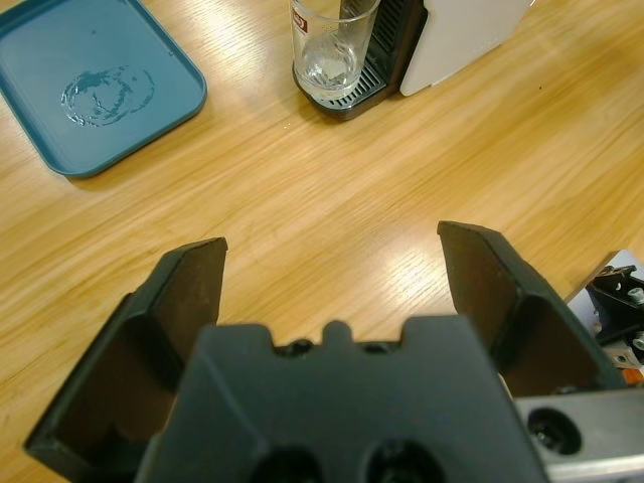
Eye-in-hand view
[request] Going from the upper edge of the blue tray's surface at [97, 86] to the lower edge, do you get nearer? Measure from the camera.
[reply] yes
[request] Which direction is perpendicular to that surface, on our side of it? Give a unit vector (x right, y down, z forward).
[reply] (0.08, -0.27, -0.96)
